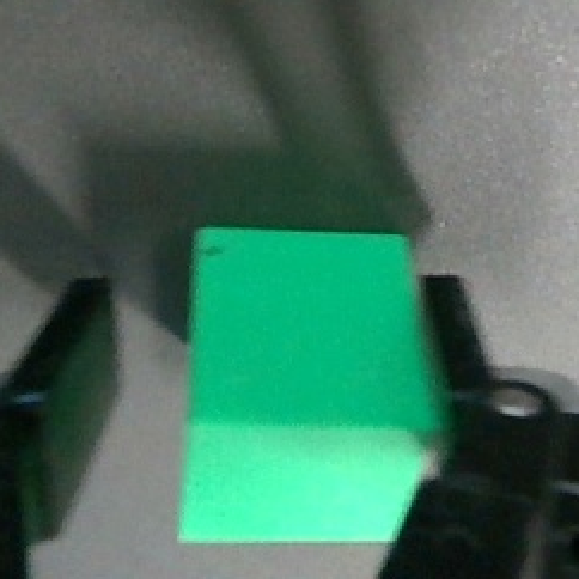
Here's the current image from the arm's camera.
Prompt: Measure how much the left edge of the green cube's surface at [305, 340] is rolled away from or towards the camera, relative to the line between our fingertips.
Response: 8 deg towards

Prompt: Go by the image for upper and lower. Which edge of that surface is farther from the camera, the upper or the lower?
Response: upper

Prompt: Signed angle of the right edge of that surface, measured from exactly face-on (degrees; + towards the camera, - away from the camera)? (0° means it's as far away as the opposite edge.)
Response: -7

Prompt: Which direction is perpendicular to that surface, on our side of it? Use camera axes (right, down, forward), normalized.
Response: [0.10, -0.51, -0.85]

